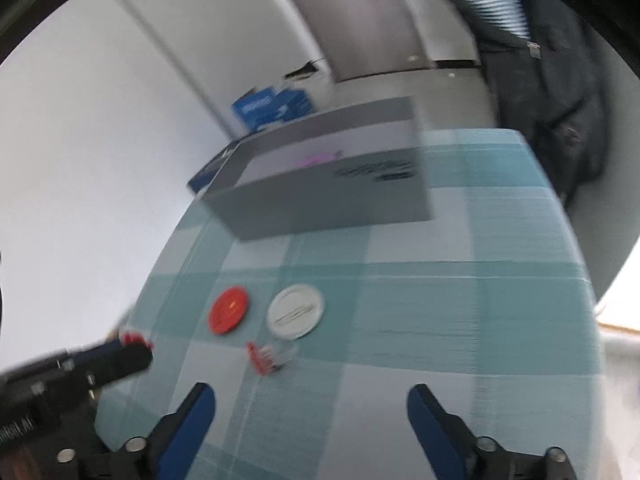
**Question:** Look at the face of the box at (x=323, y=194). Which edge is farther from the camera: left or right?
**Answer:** The left edge

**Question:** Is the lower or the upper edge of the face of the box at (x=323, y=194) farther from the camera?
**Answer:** The lower edge

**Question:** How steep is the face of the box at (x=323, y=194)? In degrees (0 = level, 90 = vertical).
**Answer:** 90 degrees

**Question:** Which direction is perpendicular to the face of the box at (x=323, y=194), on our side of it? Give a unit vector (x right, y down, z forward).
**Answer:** [-0.20, 0.77, -0.61]

